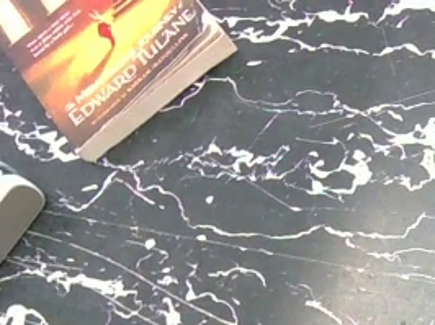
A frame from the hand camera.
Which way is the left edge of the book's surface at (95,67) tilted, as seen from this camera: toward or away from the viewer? away
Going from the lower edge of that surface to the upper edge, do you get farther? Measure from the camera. yes
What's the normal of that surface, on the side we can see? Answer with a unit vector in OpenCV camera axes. [-0.53, -0.43, -0.73]
